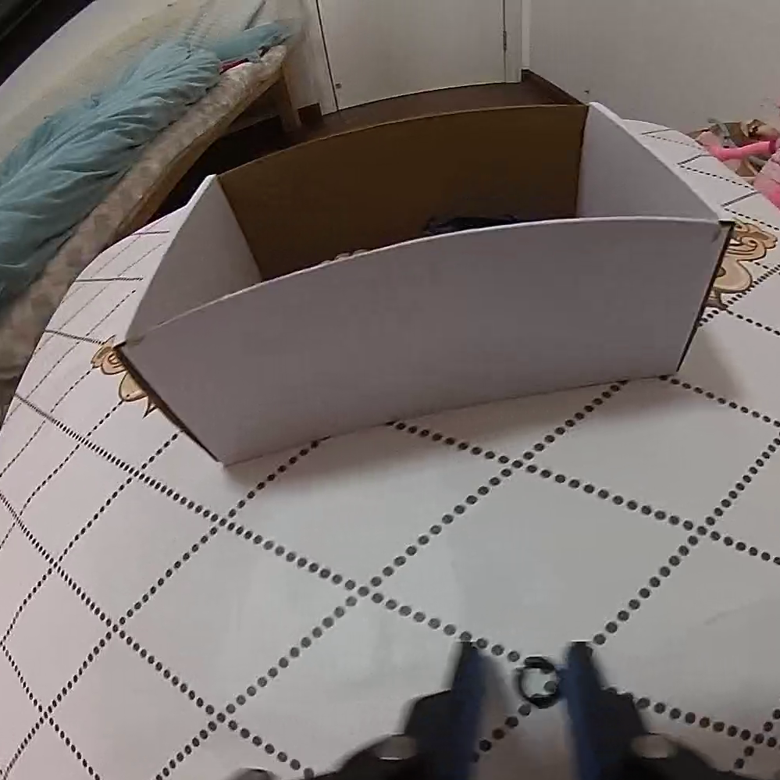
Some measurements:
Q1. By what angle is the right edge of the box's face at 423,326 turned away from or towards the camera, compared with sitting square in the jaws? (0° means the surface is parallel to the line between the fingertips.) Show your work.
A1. Normal (right, down, forward): [0.09, 0.76, -0.65]
Line between the fingertips: [0.97, -0.03, -0.25]
Result: 13° away

